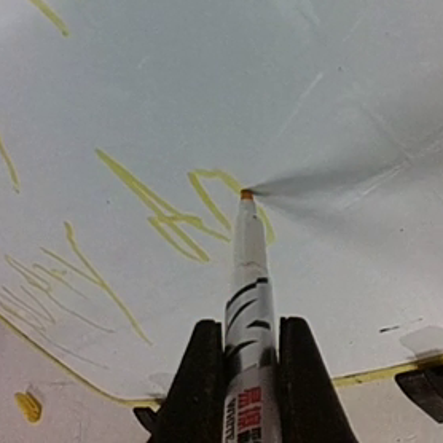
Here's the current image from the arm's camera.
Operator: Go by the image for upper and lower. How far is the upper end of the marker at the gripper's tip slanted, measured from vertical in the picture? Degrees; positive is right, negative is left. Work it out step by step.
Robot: Ends: upper column 249, row 190; lower column 249, row 442
Result: 0
